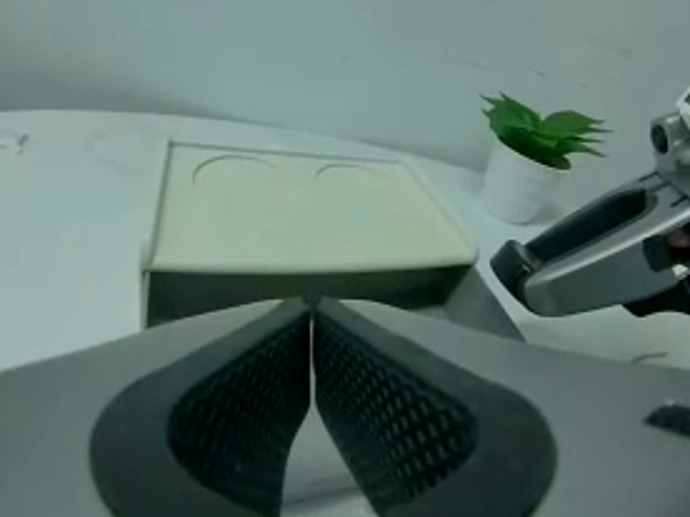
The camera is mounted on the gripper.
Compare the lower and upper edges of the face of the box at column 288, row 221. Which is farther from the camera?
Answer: Upper
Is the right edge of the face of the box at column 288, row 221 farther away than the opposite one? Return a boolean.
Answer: True
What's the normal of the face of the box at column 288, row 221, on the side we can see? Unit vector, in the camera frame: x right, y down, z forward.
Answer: [0.29, -0.69, -0.67]
